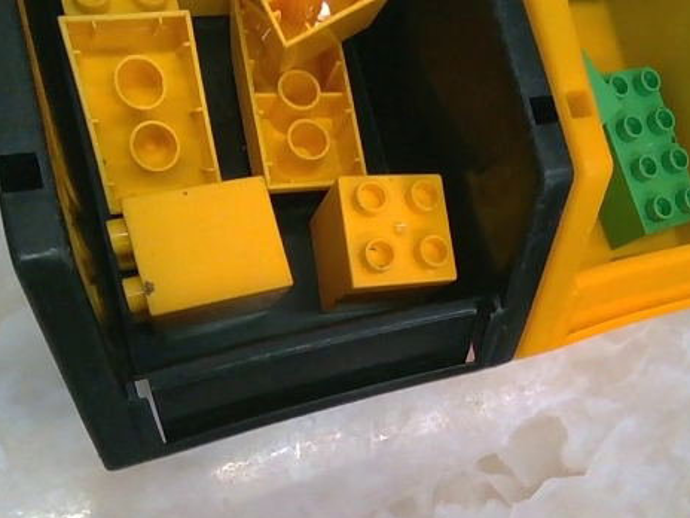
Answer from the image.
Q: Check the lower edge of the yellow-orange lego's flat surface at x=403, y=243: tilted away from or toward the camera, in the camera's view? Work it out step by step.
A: Normal (right, down, forward): x=0.23, y=-0.27, z=-0.94
Result: toward
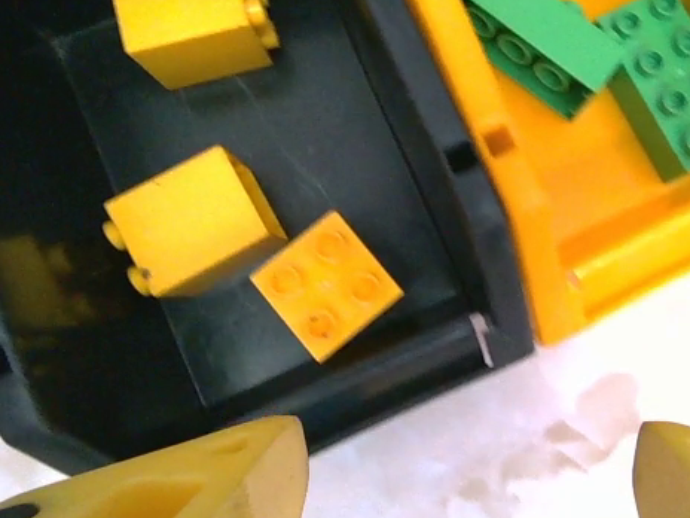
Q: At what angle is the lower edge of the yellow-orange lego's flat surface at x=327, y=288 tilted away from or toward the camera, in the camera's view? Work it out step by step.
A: Normal (right, down, forward): x=-0.08, y=-0.13, z=-0.99
Result: toward by 4°
